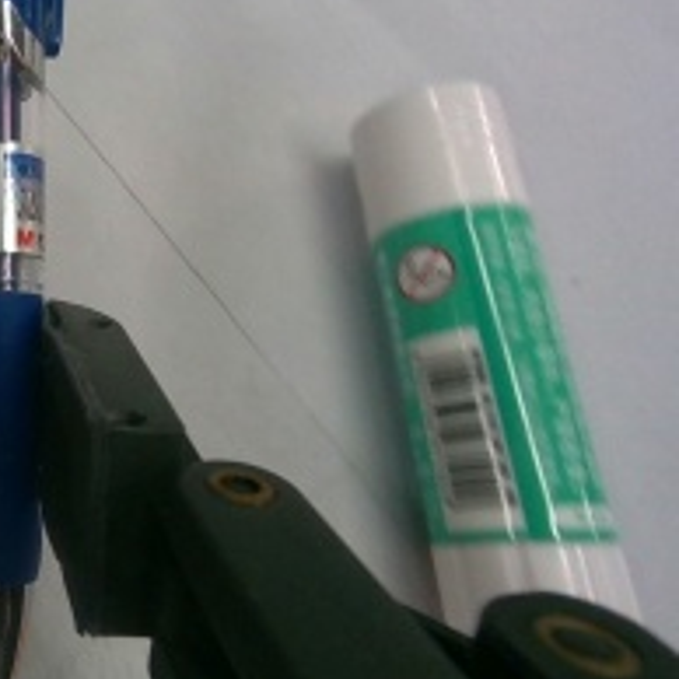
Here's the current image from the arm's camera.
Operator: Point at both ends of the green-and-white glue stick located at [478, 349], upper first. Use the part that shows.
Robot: [422, 90] and [538, 632]
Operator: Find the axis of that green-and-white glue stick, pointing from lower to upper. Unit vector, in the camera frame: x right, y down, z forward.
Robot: x=-0.13, y=-0.96, z=0.23
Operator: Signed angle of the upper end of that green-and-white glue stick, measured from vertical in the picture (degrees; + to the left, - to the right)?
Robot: 12
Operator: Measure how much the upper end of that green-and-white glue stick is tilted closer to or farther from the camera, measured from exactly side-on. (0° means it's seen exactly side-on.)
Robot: farther by 13°
